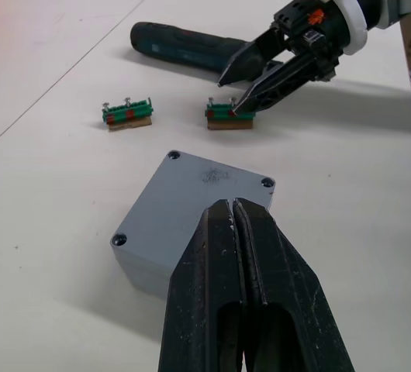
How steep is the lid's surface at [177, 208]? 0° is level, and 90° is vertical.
1 deg.
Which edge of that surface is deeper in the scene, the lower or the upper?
Upper.
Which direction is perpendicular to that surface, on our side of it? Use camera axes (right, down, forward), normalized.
[0.00, -0.63, -0.78]
